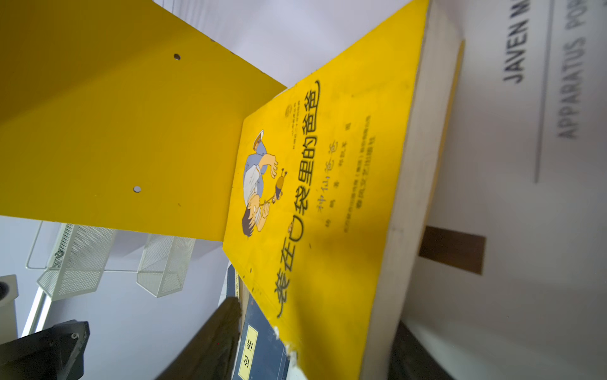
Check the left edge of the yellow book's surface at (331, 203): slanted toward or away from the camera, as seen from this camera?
away
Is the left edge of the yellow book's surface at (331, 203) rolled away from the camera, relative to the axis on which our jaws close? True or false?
true
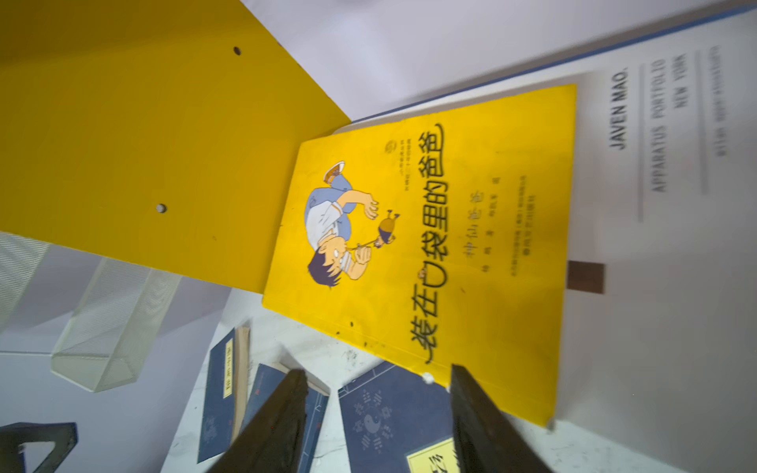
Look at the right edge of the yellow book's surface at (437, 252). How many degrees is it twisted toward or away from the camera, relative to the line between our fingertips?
toward by 36 degrees
